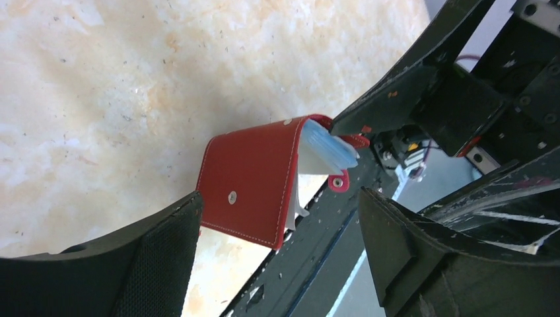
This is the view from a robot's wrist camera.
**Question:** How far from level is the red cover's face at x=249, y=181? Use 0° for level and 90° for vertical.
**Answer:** 85°

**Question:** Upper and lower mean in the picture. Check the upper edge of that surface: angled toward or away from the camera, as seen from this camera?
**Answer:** away

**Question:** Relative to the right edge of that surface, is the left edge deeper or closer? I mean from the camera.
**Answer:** deeper

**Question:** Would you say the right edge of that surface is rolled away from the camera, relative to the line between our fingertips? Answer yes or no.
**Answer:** no

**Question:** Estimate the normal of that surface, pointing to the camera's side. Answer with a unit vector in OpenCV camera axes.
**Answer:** x=-0.68, y=-0.28, z=-0.68

